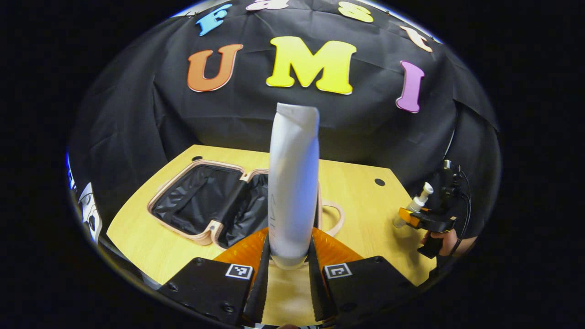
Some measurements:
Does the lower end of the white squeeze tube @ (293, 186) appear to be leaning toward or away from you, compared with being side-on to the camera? away
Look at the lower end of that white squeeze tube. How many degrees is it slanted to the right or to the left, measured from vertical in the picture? left by 4 degrees
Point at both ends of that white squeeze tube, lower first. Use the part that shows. (286, 269) and (299, 103)
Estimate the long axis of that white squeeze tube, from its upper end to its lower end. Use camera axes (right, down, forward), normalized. x=-0.06, y=0.98, z=0.19
